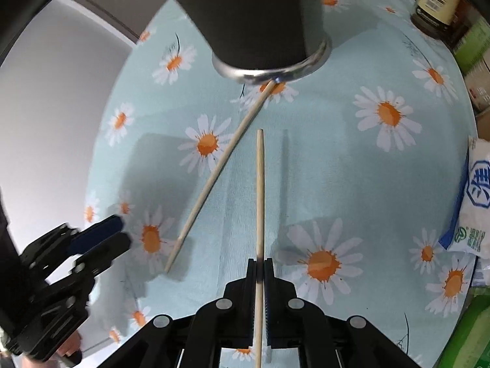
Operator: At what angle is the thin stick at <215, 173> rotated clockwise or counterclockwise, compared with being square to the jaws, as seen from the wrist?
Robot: Clockwise by 31°
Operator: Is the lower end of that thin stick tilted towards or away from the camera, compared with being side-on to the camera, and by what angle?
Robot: Away by 6°
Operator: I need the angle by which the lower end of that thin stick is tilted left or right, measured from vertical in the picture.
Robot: Left by 29°
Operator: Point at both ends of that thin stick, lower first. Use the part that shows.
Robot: <166, 272> and <274, 81>
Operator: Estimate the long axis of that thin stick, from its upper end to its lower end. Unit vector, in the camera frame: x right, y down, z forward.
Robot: [-0.50, 0.86, 0.04]
